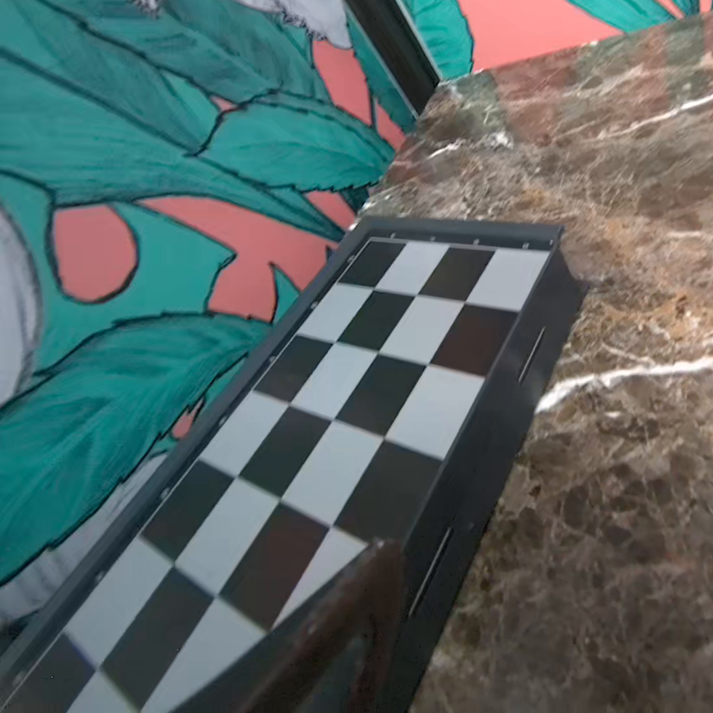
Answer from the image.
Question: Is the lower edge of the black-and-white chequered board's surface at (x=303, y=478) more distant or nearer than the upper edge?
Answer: nearer

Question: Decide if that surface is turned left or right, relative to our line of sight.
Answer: left

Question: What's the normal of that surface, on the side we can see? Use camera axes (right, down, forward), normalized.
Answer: [-0.62, -0.53, -0.57]

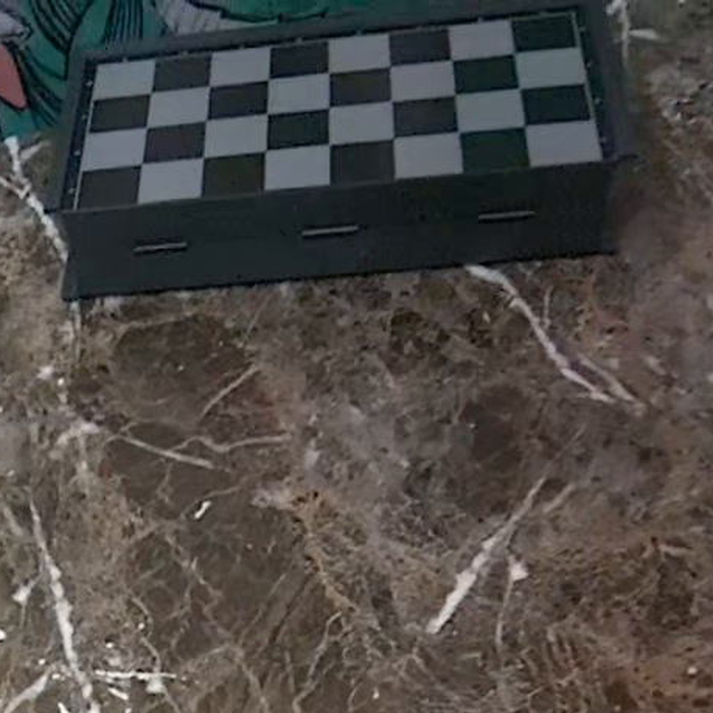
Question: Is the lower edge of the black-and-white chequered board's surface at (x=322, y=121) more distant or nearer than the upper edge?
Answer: nearer

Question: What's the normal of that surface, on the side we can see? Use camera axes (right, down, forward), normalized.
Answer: [-0.01, -0.81, -0.59]

